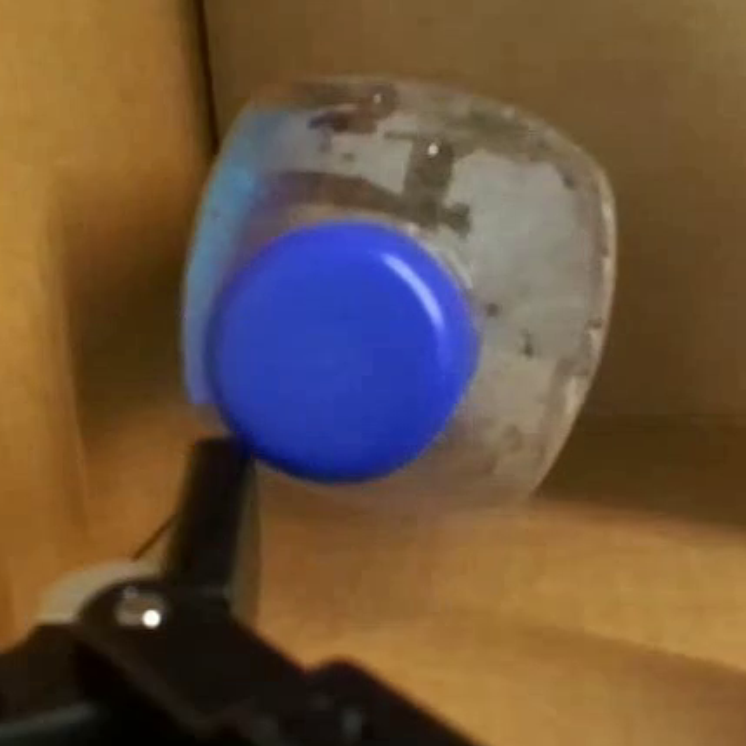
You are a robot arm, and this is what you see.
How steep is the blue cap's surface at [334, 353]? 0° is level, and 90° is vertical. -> 7 degrees
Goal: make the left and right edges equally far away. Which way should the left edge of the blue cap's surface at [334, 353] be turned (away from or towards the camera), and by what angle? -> turn it 4 degrees towards the camera
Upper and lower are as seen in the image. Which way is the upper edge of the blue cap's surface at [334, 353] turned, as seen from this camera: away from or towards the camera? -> towards the camera
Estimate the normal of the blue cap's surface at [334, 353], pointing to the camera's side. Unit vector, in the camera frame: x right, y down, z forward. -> x=-0.05, y=0.16, z=-0.99
